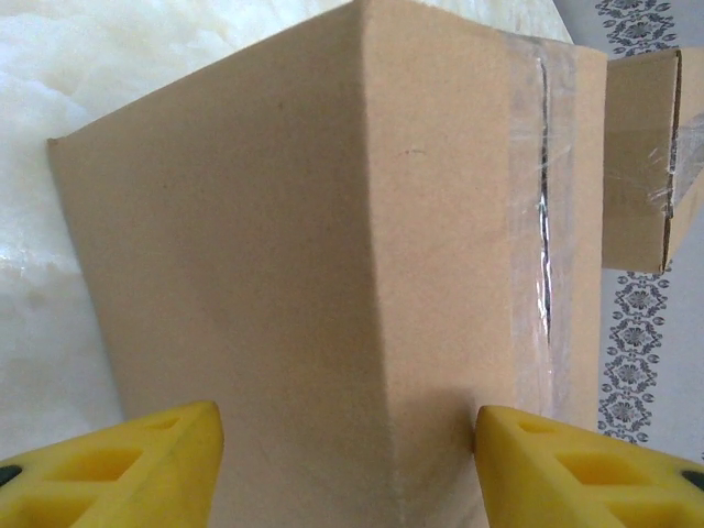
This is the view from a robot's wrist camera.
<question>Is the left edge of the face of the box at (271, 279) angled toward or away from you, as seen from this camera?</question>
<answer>away</answer>
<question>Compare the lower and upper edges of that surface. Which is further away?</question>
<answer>lower</answer>
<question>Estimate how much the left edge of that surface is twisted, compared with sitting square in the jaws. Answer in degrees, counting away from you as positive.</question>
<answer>42</answer>
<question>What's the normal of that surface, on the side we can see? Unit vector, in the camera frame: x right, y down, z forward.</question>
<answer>x=-0.67, y=0.23, z=-0.71</answer>
